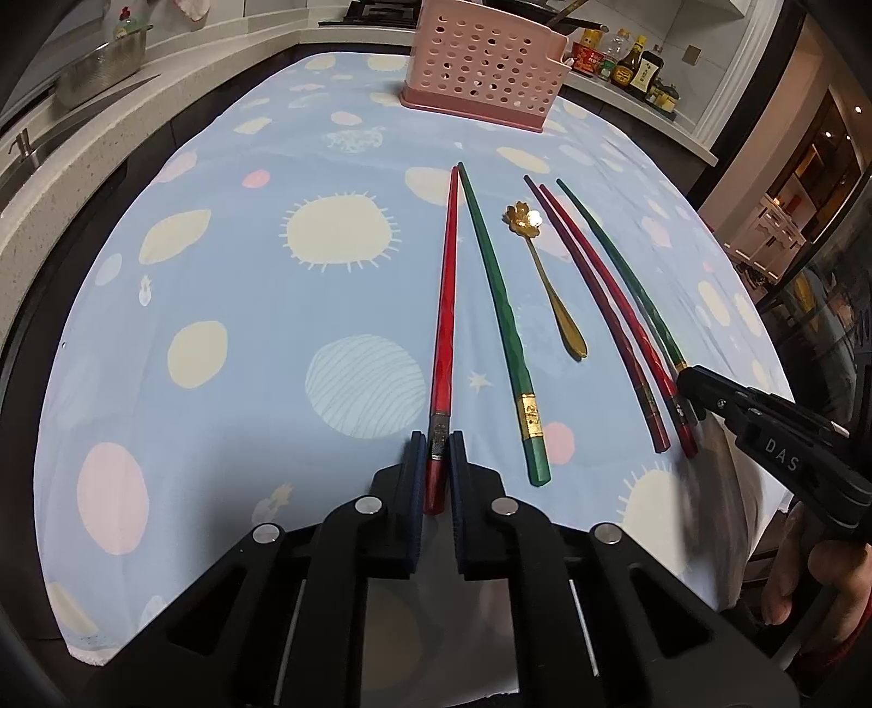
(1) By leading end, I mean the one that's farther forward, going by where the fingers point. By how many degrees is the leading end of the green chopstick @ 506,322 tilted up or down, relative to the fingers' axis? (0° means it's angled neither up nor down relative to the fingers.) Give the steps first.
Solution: Ends: upper 459,163; lower 542,485
Axis, lower to upper (right, down, forward): [-0.10, -0.87, 0.49]
Fingers: [-0.01, -0.27, 0.96]
Result: 45° up.
